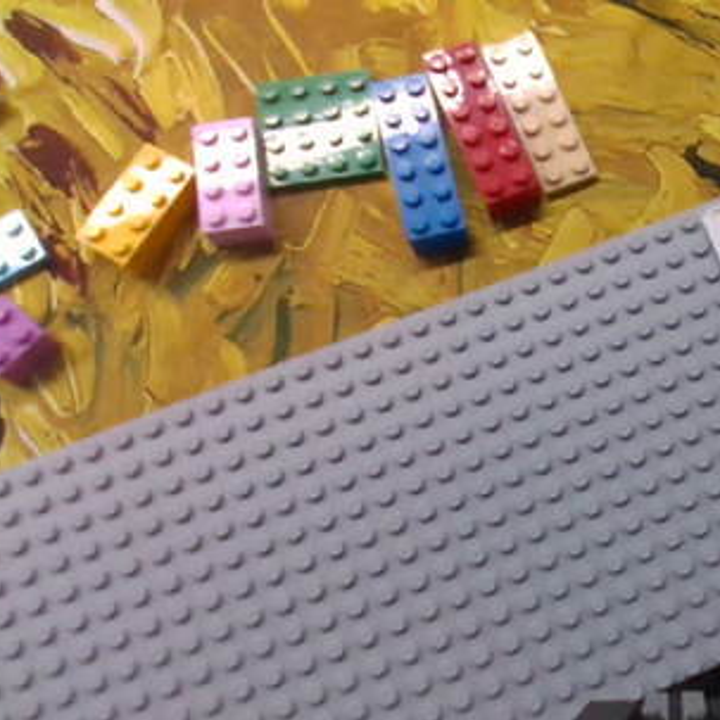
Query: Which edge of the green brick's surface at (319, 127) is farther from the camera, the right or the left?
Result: left
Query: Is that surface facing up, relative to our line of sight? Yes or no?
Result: yes
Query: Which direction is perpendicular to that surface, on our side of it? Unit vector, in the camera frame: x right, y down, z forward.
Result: [-0.26, -0.29, -0.92]
